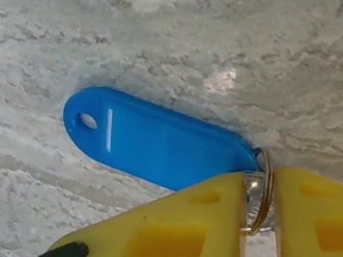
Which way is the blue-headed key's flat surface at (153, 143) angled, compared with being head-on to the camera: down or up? Down
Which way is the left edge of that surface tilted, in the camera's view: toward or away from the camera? Away from the camera
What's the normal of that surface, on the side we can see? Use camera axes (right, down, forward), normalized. (-0.41, 0.50, -0.76)
